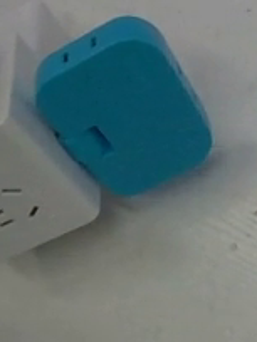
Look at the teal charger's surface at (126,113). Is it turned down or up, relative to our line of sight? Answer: down
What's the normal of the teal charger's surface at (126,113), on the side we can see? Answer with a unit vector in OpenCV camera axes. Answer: [0.04, 0.65, -0.76]
